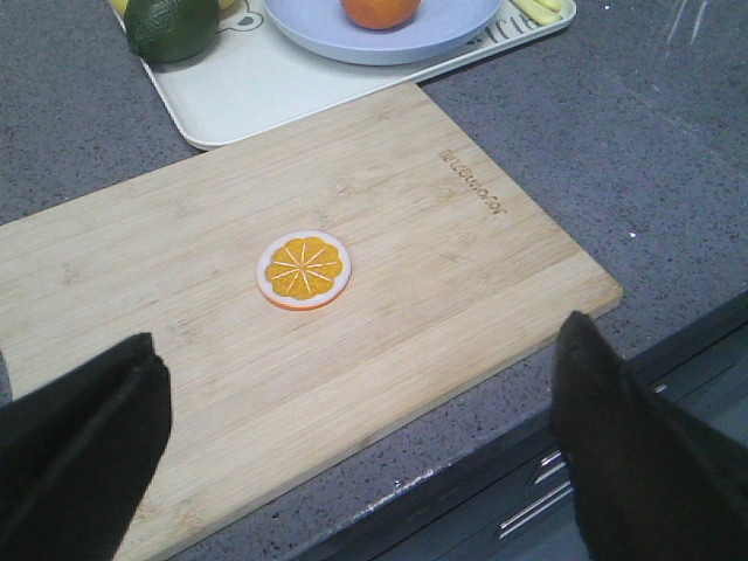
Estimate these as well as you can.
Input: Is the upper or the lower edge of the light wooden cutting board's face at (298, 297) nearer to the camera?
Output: lower
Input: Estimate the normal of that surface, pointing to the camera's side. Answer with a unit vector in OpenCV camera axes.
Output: [-0.01, -0.57, -0.82]
